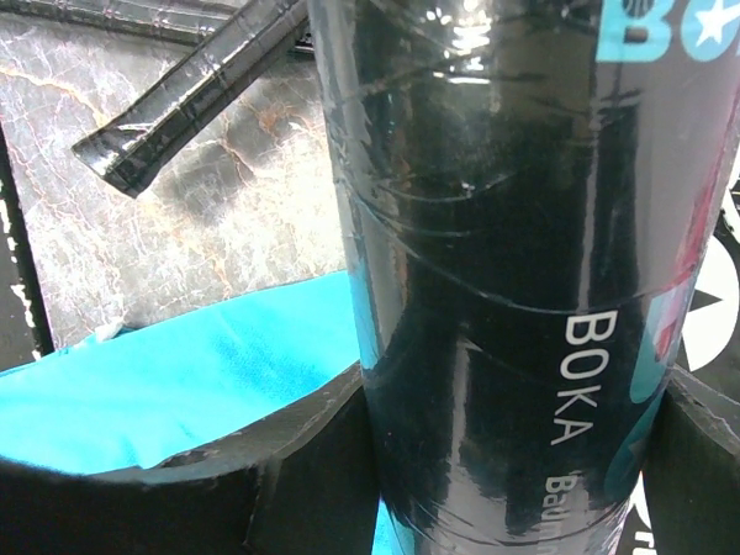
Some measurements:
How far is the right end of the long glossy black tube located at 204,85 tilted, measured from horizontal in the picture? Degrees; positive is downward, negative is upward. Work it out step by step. Ends: right 304,1; left 97,174
Result: -40
